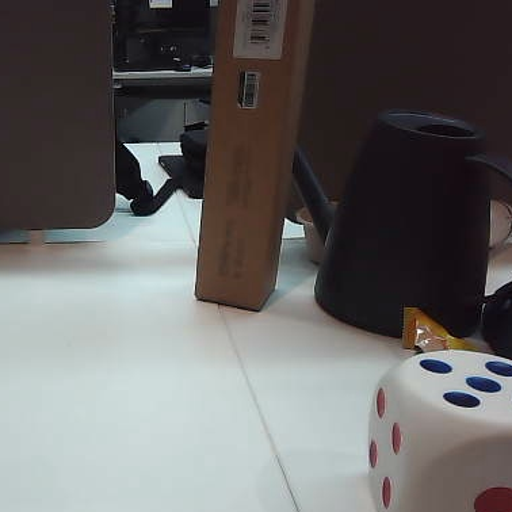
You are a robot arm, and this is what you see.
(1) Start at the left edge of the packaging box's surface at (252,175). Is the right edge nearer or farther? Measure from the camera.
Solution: Nearer
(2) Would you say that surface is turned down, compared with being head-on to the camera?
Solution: Yes
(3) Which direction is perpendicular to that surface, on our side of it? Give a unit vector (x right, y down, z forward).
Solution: x=-0.25, y=0.32, z=-0.92
